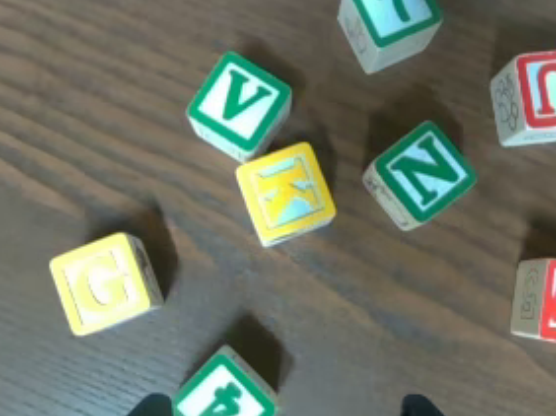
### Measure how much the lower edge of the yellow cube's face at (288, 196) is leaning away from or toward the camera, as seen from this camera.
7 degrees toward the camera.

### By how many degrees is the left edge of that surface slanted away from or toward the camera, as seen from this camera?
1 degree toward the camera.

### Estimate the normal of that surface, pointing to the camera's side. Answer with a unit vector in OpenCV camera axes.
x=0.01, y=-0.10, z=-0.99

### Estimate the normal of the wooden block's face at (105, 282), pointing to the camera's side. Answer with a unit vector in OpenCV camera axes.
x=0.02, y=-0.12, z=-0.99

